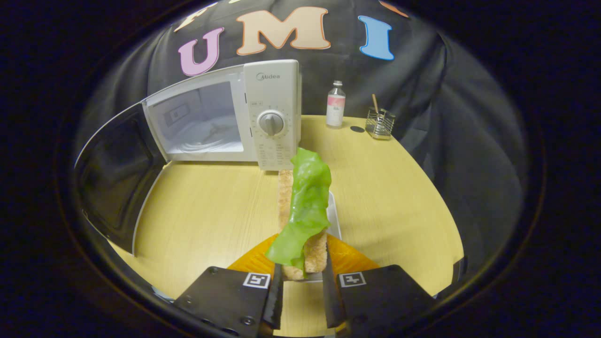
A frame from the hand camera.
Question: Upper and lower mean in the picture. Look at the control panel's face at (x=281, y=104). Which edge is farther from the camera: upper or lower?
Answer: Lower.

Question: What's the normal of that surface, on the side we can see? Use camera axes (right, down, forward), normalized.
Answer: [-0.06, 0.65, -0.76]

